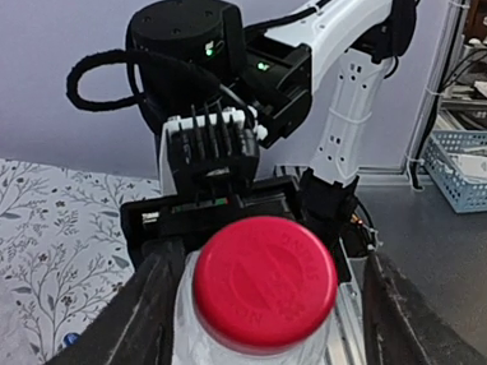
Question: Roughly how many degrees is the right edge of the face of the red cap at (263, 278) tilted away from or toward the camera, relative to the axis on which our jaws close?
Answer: away from the camera by 4 degrees

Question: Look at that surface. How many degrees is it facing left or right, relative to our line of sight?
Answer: right by 3 degrees

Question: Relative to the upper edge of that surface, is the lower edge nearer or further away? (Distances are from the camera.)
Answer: nearer

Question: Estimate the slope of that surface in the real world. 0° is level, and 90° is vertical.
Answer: 29 degrees

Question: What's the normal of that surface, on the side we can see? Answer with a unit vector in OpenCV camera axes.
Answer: x=0.01, y=-0.41, z=-0.91

